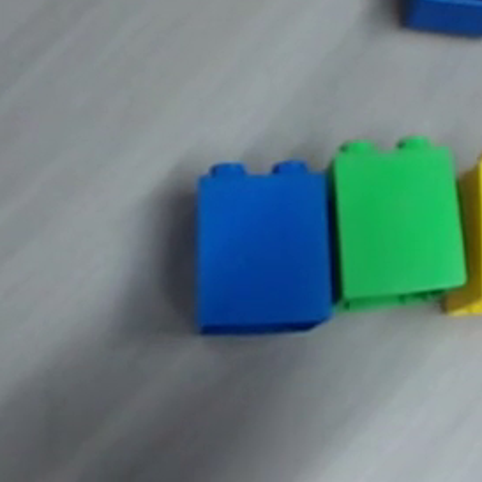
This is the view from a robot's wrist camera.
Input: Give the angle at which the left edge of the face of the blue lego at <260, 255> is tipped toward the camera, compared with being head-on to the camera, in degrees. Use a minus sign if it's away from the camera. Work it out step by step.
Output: Normal (right, down, forward): [0.06, -0.19, -0.98]
Result: 5
